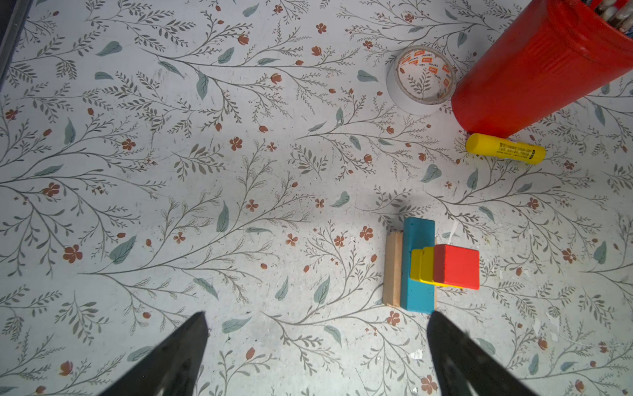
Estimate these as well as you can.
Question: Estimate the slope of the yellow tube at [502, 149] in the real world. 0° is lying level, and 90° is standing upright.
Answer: 1 degree

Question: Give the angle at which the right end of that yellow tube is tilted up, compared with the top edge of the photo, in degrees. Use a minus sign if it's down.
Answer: -11

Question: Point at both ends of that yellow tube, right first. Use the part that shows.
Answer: [544, 157] and [466, 142]

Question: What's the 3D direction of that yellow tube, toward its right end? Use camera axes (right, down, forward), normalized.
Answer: (0.99, 0.17, 0.04)

